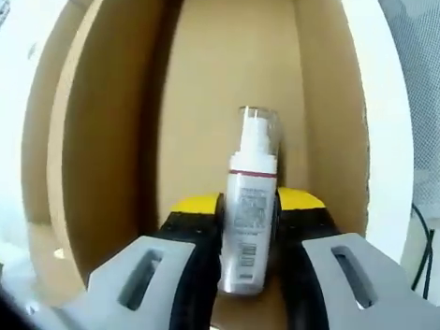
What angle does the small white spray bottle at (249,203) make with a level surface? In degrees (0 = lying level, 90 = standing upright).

12 degrees.

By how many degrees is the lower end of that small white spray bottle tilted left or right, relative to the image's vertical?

Left by 6 degrees.

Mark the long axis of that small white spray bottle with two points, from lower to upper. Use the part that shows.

(238,294) and (259,108)

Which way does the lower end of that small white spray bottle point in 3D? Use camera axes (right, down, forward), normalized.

(-0.15, 0.98, -0.15)

